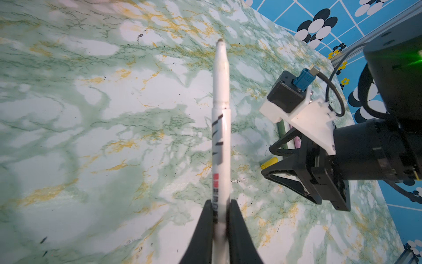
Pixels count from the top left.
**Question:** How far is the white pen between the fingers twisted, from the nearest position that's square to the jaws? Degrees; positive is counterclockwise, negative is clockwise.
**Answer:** -1

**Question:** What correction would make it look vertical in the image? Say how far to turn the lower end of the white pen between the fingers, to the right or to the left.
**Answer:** 0 degrees

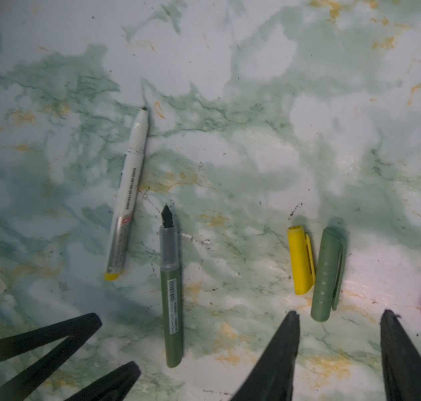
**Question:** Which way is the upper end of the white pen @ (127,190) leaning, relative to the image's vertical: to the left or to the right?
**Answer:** Right

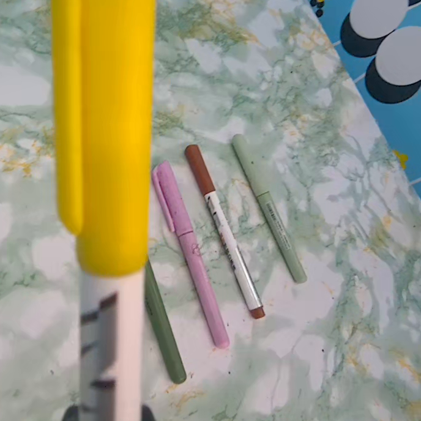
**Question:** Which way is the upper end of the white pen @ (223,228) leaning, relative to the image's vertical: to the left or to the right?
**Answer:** Left

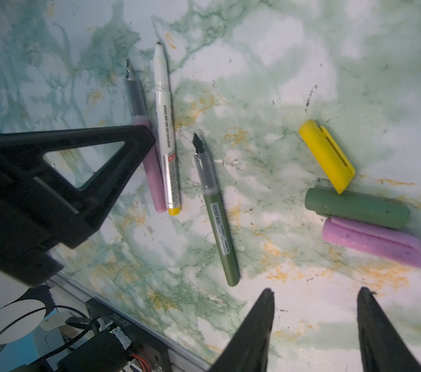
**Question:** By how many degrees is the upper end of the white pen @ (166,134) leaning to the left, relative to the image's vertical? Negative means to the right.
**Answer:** 6

